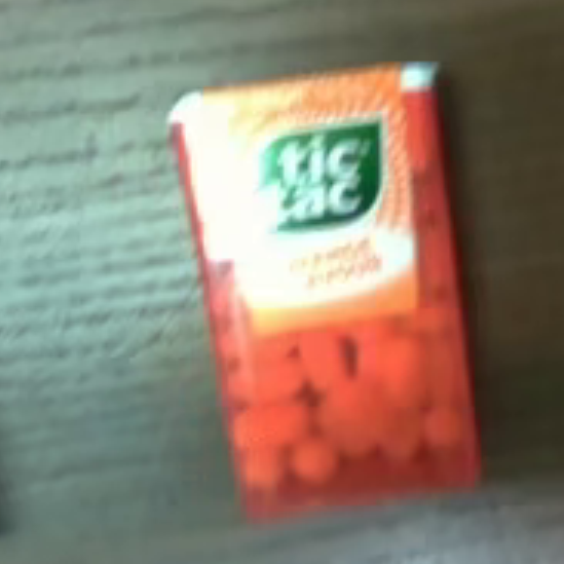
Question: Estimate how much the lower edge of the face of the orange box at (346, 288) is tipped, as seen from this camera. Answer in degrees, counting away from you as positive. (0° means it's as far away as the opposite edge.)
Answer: 7

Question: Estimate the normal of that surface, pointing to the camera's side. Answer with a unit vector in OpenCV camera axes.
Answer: (-0.03, 0.12, -0.99)

